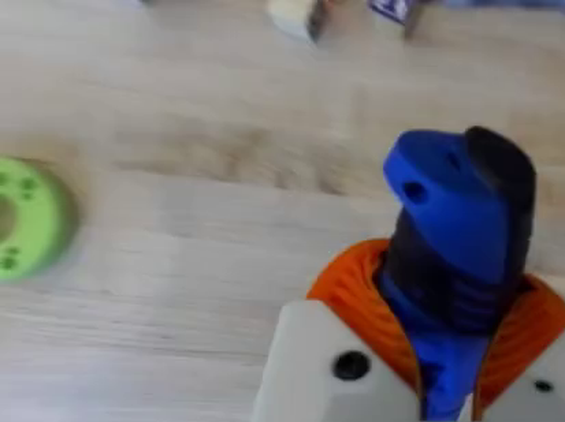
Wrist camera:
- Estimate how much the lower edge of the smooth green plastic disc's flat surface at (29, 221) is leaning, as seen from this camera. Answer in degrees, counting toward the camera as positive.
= 4
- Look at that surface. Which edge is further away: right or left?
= the left edge
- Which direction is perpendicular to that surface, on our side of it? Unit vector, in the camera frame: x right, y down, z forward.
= (-0.21, -0.08, -0.98)
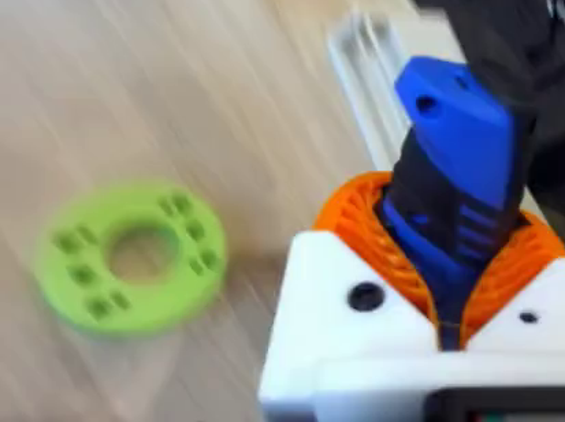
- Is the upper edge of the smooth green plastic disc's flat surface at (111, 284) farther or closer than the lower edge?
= farther
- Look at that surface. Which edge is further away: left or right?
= the right edge
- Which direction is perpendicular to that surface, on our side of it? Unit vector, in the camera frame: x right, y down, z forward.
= (0.40, -0.32, -0.86)
